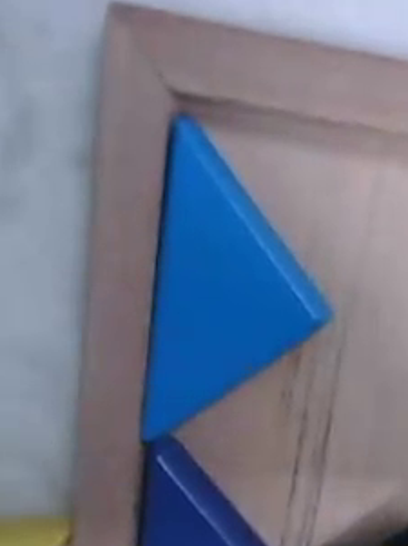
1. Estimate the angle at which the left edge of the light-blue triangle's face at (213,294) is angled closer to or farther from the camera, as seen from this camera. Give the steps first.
Normal (right, down, forward): [-0.32, 0.02, -0.95]
Result: farther by 18 deg
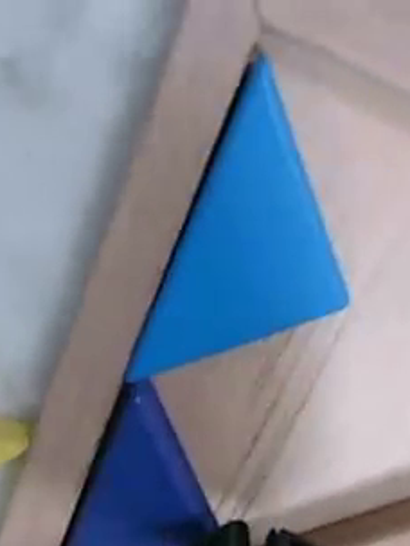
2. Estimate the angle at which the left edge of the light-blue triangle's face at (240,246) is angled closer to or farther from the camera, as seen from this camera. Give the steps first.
Normal (right, down, forward): [-0.11, 0.20, -0.97]
Result: farther by 4 deg
